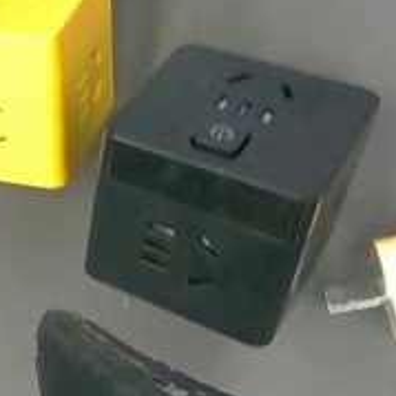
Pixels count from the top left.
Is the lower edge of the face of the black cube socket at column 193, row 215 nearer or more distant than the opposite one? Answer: More distant.
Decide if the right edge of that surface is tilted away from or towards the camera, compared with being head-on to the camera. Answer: Towards.
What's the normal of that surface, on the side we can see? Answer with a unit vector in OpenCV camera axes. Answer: x=-0.36, y=0.52, z=-0.77
